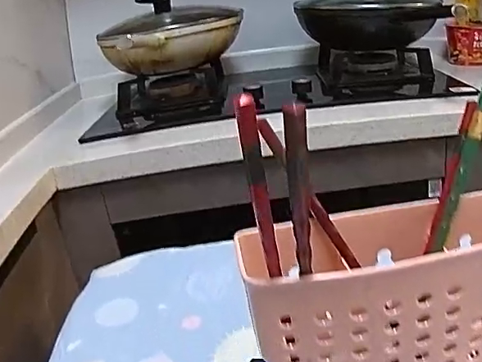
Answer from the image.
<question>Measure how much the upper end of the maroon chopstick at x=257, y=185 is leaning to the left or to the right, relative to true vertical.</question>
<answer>to the left by 3 degrees</answer>
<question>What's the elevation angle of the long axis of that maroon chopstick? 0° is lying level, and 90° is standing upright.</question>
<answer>74 degrees</answer>
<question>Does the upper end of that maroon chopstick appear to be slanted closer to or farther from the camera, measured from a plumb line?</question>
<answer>closer to the camera</answer>
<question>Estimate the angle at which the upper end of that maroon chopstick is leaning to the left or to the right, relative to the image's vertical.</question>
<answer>to the left by 10 degrees</answer>
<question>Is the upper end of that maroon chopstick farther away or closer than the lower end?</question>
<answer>closer</answer>
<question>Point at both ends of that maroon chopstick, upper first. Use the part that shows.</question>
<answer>x=242, y=93 and x=275, y=277</answer>
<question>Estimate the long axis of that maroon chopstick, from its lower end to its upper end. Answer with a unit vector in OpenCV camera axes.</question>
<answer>(-0.17, -0.77, -0.61)</answer>
